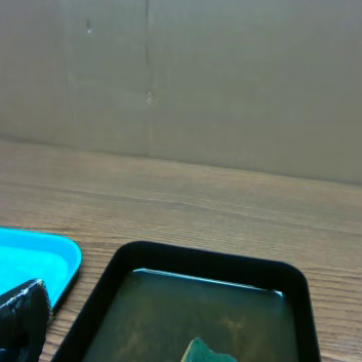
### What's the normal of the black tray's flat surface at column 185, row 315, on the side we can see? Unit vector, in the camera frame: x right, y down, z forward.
[0.05, -0.89, -0.46]

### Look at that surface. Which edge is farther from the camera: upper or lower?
The upper edge.

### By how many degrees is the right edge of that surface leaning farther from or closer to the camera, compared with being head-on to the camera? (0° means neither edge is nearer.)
3° farther from the camera.

